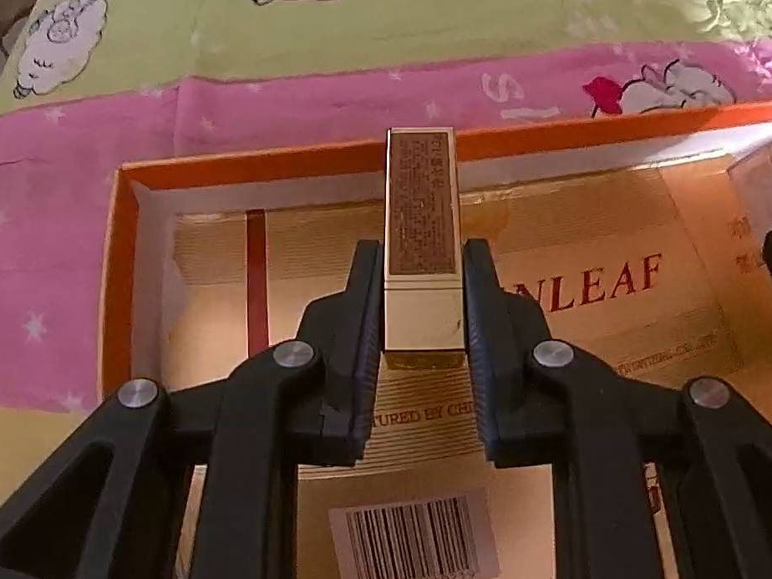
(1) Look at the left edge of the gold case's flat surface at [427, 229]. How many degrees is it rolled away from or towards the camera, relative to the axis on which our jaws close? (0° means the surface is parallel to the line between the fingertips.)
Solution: towards by 4°
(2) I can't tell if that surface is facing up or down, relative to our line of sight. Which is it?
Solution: up
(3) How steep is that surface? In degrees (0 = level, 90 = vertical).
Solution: 3°
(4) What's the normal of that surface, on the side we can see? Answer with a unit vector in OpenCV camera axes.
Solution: (0.02, -0.36, -0.93)
